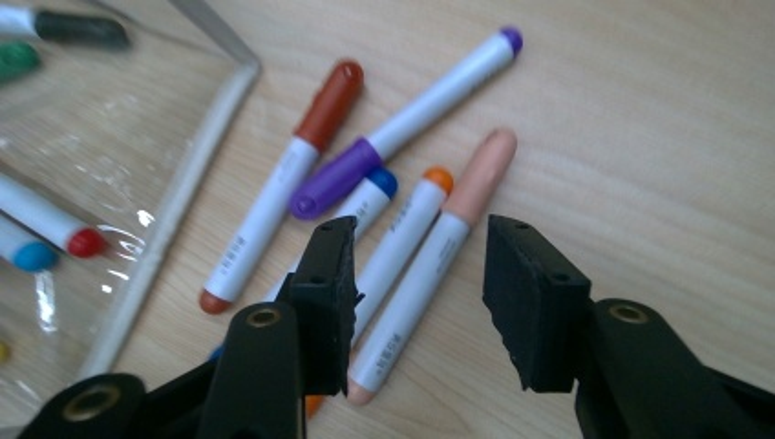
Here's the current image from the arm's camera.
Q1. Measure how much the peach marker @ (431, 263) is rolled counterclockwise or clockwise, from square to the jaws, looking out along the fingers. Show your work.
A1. Ends: upper (508, 129); lower (350, 401)
Axis, lower to upper (right, down, forward): [0.51, -0.85, 0.09]
Fingers: [-0.01, -0.31, 0.95]
Result: 33° CW.

